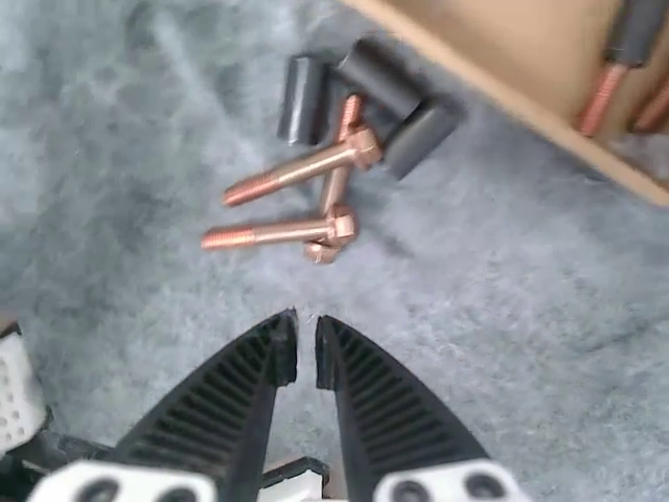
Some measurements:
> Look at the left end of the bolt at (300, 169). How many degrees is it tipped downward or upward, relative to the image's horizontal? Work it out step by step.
Ends: left (222, 198); right (377, 141)
Result: Down by 20°
